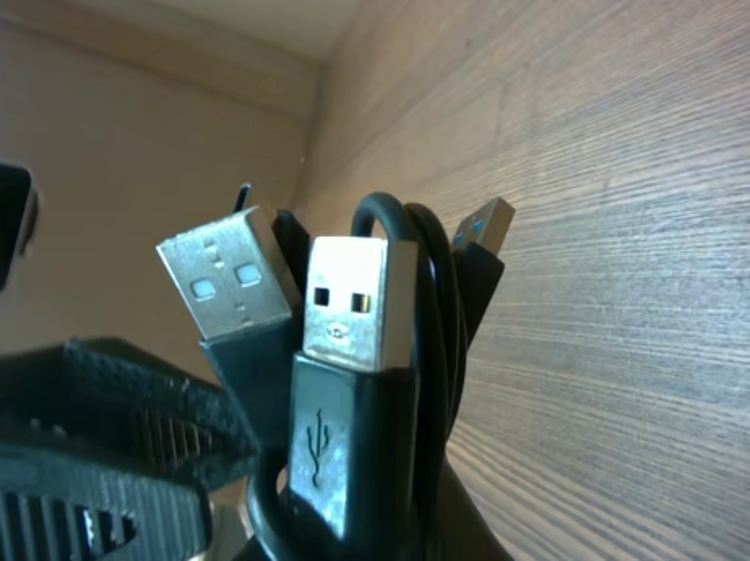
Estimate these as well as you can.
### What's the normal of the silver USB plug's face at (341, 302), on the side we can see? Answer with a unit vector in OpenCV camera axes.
x=-0.59, y=-0.20, z=-0.78

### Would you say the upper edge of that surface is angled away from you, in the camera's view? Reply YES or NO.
YES

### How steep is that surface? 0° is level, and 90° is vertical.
31°

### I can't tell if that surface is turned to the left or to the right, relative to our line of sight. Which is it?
left

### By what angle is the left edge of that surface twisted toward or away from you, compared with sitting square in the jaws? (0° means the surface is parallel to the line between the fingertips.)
away by 35°

